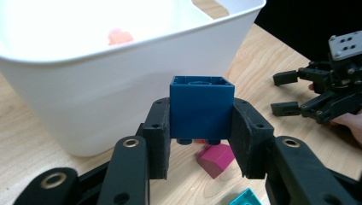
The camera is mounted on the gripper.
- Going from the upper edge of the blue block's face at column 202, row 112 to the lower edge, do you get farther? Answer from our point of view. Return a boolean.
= True
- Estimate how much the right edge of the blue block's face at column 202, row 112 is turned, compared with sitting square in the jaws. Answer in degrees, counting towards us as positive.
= 2
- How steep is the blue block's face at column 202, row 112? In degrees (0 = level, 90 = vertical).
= 56 degrees.
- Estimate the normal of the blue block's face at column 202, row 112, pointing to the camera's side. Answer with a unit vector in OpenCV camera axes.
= x=-0.03, y=0.28, z=-0.96
